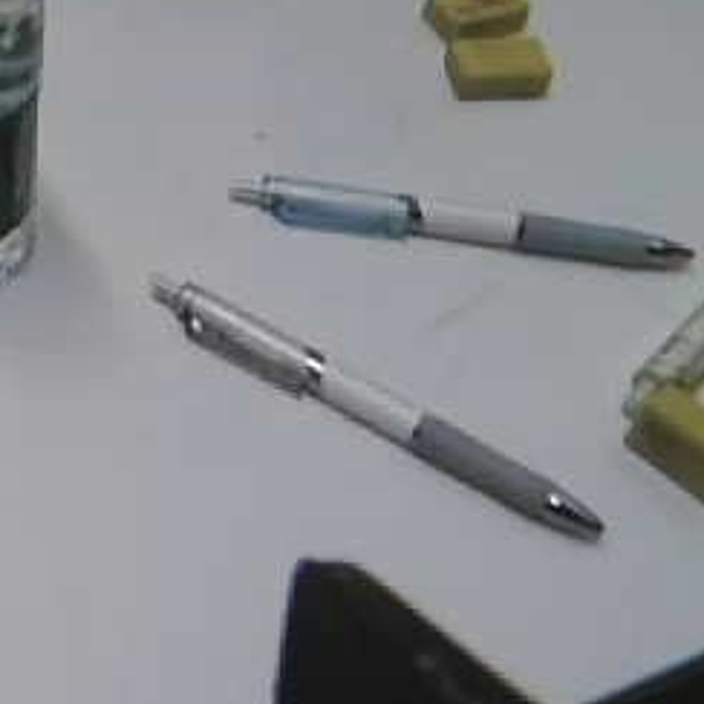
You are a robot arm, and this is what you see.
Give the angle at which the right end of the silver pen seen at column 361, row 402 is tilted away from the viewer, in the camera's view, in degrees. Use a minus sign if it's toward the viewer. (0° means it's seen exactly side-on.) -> -9
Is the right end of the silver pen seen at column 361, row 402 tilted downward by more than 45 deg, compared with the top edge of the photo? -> No.
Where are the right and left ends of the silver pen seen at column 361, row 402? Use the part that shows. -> column 602, row 531 and column 147, row 286
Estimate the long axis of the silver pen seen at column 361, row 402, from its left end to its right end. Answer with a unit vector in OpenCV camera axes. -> x=0.86, y=0.47, z=-0.17
